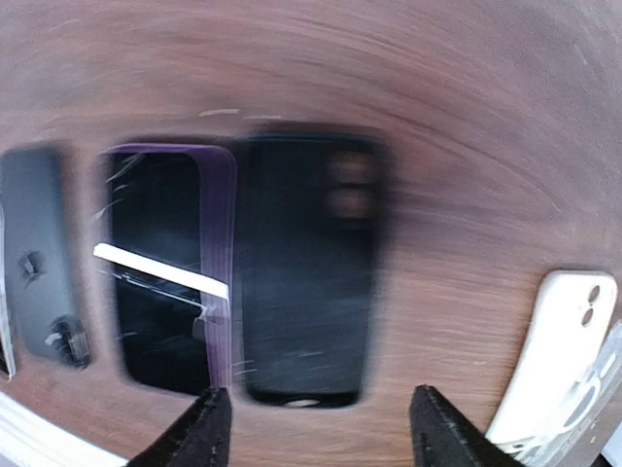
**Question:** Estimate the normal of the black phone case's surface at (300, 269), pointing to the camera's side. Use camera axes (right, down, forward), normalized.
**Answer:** [0.01, 0.19, -0.98]

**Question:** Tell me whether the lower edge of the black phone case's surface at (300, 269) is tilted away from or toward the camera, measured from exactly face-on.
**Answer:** away

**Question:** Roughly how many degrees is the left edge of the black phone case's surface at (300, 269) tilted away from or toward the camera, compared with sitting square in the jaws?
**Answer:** toward by 2°

